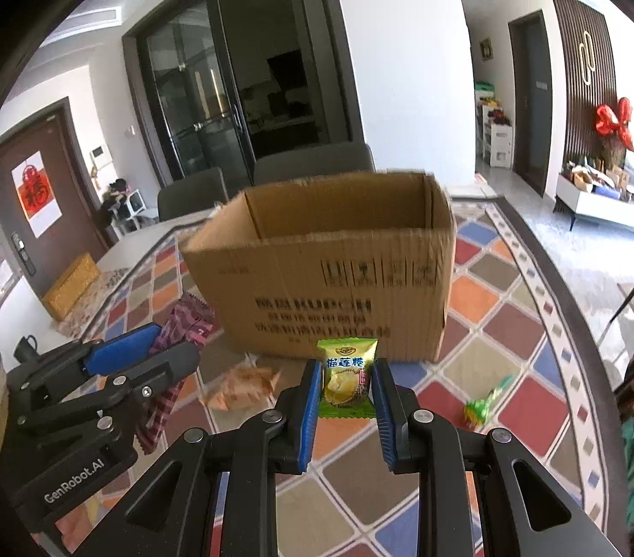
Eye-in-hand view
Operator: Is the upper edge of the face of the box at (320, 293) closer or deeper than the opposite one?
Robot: Closer
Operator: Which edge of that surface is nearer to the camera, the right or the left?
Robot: Right
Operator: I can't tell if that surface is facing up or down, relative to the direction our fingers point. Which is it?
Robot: Down
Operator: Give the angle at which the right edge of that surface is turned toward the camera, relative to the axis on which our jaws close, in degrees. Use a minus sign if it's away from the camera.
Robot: 9
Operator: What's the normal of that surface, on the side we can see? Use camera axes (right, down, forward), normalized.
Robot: [-0.23, 0.64, -0.73]
